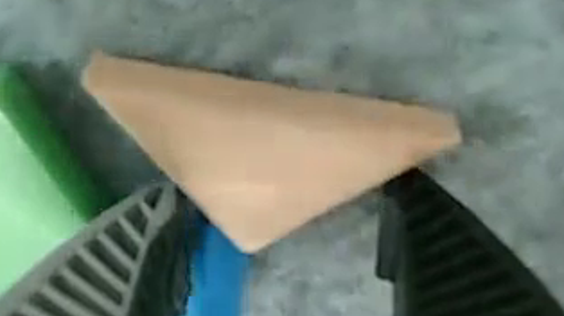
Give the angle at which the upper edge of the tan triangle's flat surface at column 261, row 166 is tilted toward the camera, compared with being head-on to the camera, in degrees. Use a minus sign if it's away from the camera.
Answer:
36
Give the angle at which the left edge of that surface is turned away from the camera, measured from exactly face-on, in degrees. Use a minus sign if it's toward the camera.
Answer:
-4
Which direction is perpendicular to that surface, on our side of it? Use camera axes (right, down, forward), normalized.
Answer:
(0.08, 0.57, -0.81)
